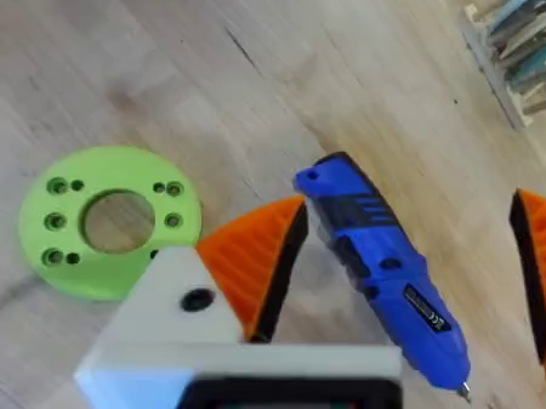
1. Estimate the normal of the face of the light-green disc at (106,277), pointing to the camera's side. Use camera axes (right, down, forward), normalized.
[0.25, -0.07, -0.97]
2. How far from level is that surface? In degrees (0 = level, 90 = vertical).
0°.
